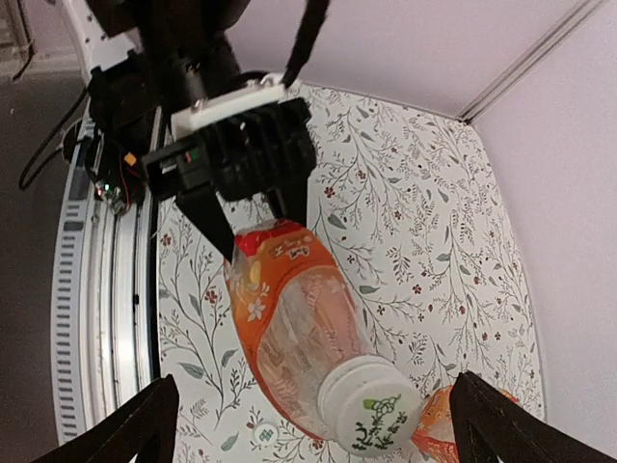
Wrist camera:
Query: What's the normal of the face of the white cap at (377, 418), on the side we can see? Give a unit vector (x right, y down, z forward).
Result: [0.22, -0.12, -0.97]
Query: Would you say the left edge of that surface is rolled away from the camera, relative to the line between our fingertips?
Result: nope
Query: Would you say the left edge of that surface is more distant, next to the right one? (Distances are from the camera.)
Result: nope
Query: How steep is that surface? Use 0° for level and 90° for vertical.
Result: 16°
